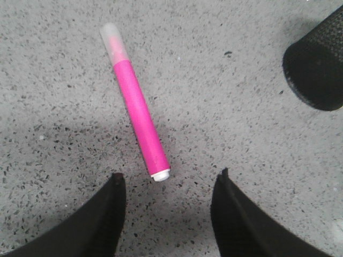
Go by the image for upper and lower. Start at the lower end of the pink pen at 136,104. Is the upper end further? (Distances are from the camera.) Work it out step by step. Ends: upper 106,23; lower 163,180
Axis, lower to upper (right, down, forward): (-0.36, -0.92, 0.17)
Result: Yes
